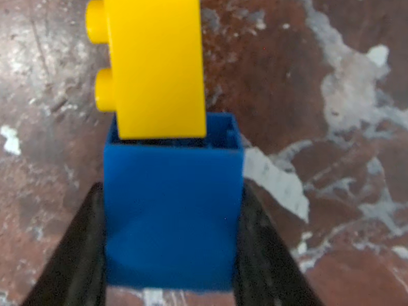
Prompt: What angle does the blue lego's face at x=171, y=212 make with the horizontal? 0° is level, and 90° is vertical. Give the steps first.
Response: Normal (right, down, forward): (0.07, 0.52, -0.85)
Up: (0.05, 0.60, -0.80)
Result: 5°

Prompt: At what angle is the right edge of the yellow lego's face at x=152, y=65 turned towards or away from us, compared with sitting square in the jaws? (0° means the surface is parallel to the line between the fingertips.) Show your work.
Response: Normal (right, down, forward): (0.03, 0.59, -0.81)
Line between the fingertips: (0.99, -0.03, 0.11)
Result: 4° towards

